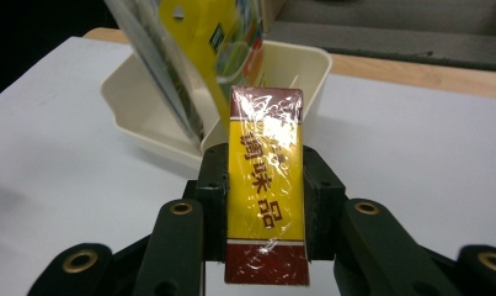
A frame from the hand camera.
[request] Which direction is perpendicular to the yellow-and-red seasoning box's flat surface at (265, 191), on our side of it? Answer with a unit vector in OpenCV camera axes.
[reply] [0.02, -0.22, -0.97]
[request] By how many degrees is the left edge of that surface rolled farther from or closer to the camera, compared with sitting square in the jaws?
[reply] 2 degrees farther
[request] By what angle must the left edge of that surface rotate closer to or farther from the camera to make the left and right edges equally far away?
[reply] turn it 5 degrees farther from the camera
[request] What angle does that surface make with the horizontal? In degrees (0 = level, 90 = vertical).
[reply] 24 degrees
